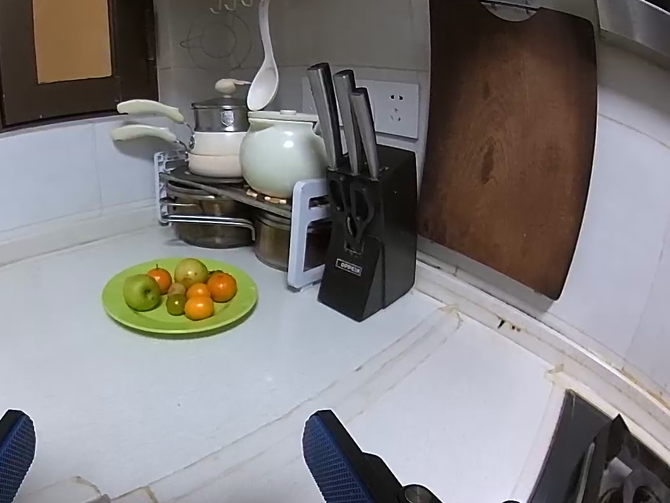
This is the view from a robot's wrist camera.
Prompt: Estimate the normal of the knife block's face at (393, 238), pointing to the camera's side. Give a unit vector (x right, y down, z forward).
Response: x=0.80, y=0.31, z=-0.52

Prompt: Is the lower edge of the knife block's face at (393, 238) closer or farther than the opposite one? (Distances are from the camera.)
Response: farther

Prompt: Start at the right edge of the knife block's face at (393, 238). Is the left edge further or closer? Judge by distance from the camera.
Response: closer

